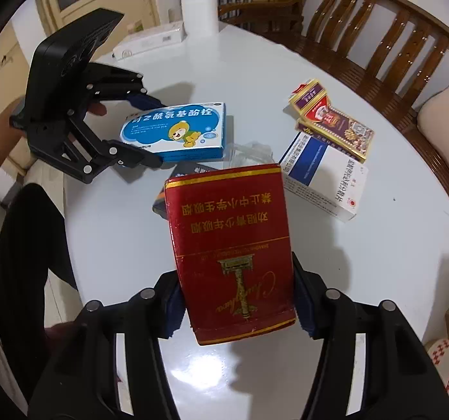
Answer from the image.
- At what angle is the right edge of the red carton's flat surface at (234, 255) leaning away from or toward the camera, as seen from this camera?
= away by 6°
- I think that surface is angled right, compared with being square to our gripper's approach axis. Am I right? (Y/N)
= Y
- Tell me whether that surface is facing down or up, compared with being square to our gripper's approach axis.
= up
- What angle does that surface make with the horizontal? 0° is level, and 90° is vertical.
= 24°
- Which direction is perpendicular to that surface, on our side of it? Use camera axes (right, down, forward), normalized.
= x=0.06, y=-0.01, z=-1.00
